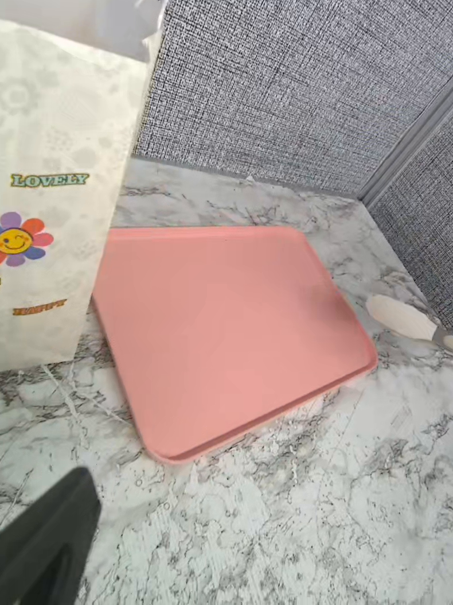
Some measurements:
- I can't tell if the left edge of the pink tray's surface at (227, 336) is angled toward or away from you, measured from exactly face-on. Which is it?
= toward me
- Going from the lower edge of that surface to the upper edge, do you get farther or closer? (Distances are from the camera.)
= farther
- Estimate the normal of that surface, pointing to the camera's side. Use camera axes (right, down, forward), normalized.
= x=0.43, y=-0.56, z=-0.71
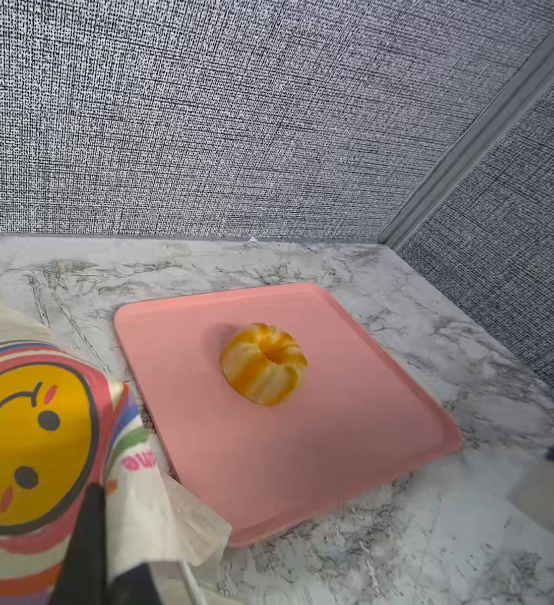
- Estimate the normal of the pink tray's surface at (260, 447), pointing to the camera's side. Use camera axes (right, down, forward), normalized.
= x=0.49, y=-0.68, z=-0.54
